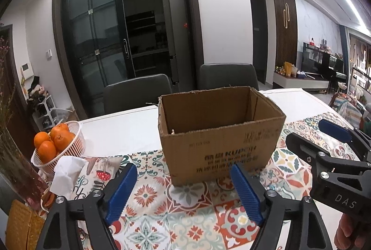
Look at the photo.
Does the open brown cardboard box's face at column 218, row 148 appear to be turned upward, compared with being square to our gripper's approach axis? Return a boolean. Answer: False
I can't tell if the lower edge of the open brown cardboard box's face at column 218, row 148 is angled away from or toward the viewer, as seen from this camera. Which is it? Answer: Away.
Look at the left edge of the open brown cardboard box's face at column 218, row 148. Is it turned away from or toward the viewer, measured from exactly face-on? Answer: Toward.
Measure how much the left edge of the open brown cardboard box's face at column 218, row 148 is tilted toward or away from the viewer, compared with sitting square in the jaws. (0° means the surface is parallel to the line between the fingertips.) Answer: 6 deg toward.
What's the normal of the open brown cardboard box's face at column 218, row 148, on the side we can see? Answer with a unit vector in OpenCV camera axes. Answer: [0.12, 0.59, -0.80]
